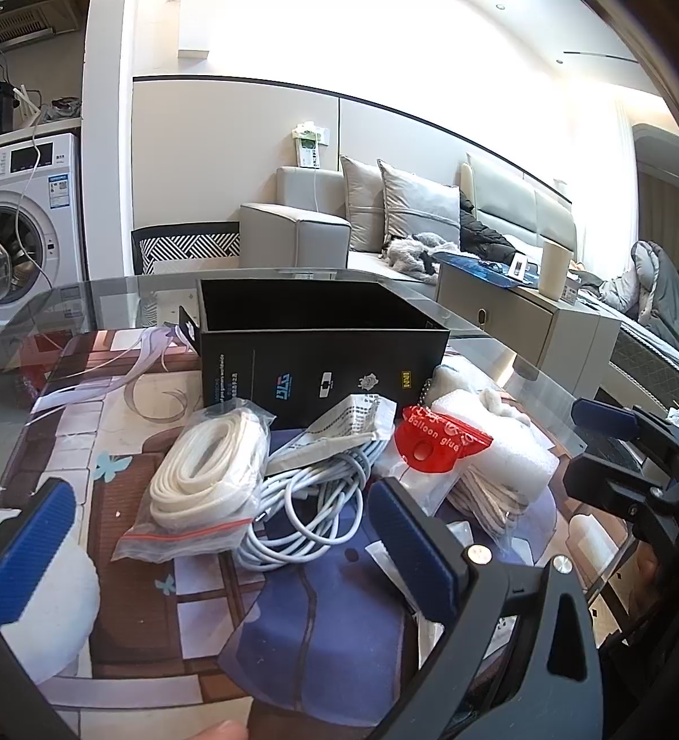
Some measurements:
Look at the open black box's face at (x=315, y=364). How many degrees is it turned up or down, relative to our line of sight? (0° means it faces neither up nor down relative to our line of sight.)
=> 30 degrees down
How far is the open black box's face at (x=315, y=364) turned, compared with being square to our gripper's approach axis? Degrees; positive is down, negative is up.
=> 15
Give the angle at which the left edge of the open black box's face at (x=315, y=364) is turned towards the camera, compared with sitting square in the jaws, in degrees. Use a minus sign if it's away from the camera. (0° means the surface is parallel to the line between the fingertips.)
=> 4
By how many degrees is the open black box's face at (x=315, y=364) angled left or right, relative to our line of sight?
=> 20 degrees right
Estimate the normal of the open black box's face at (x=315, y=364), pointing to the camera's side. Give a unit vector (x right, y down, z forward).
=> [0.35, 0.49, -0.80]
